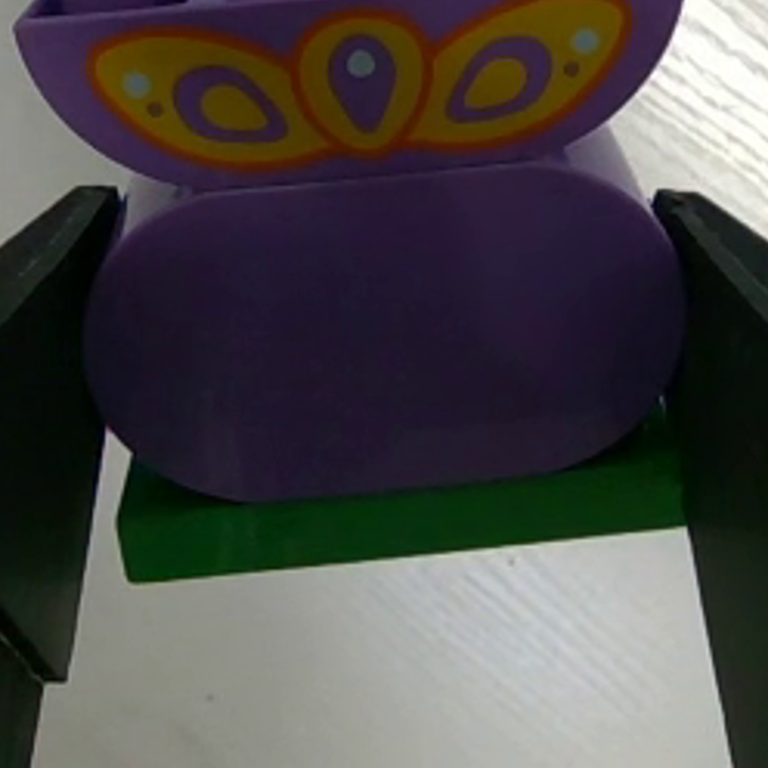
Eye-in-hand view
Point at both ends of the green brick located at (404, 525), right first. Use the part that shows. (683, 495) and (119, 554)
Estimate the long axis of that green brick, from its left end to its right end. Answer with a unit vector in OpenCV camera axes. [0.99, -0.10, -0.06]
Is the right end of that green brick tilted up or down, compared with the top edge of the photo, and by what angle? Up by 6 degrees.
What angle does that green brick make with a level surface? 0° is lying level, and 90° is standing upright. 4 degrees.
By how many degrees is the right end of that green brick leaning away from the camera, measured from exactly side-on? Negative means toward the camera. -3
